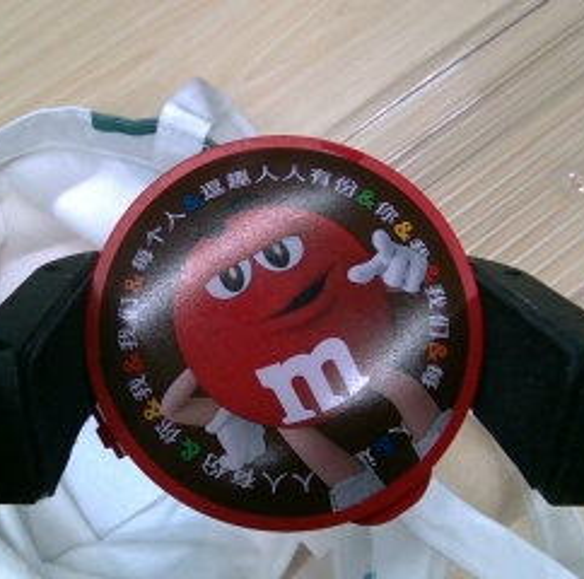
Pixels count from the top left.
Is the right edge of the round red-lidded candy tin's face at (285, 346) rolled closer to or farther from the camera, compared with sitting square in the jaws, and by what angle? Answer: Closer to the camera by 1°.
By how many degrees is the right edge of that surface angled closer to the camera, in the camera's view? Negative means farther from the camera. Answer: -4
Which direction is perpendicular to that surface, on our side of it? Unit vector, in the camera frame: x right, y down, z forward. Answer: x=0.08, y=-0.09, z=-0.99
